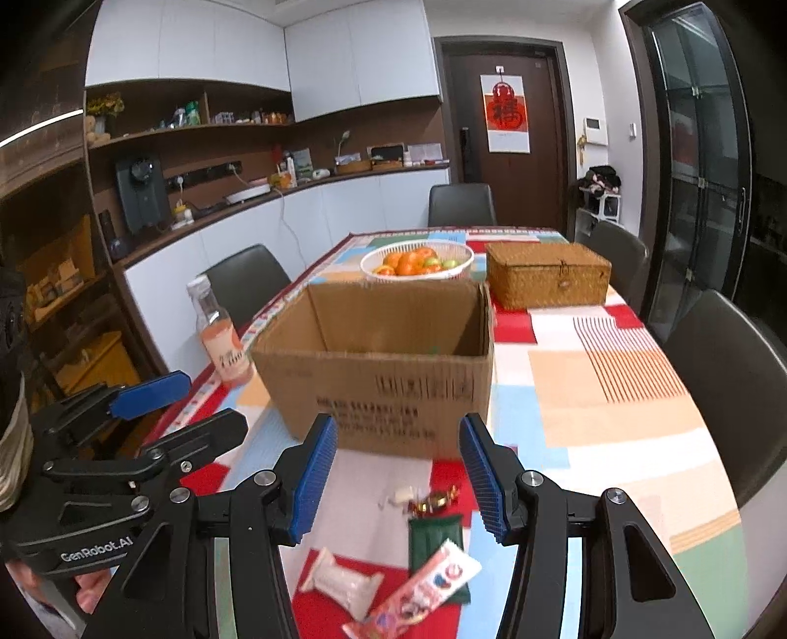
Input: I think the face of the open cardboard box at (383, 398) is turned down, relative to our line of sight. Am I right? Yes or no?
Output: Yes
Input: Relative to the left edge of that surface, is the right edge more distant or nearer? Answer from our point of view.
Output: Nearer
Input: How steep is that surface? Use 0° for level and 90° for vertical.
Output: 88 deg
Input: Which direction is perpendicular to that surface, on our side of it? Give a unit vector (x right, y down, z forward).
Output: x=-0.23, y=0.54, z=-0.81
